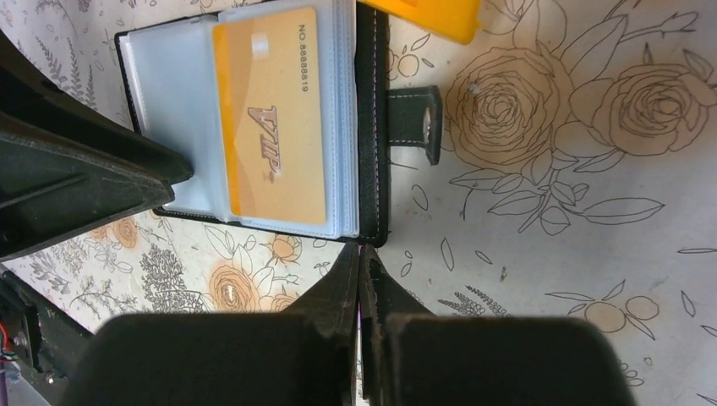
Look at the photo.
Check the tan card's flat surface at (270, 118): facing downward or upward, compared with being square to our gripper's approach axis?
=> Upward
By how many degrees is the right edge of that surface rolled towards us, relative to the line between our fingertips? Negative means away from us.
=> 28
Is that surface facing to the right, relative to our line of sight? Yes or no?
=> No
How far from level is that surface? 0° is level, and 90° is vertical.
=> 1 degree
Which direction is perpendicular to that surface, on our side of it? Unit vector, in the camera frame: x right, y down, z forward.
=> x=-0.49, y=0.20, z=-0.85
